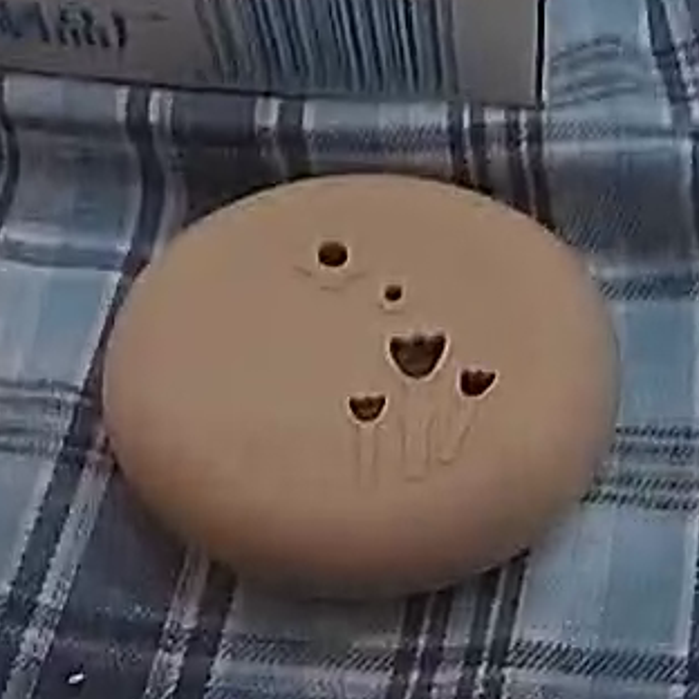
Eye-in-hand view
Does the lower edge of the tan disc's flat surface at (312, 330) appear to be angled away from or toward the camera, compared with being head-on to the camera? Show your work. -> Normal (right, down, forward): x=-0.11, y=-0.54, z=-0.83
Result: toward
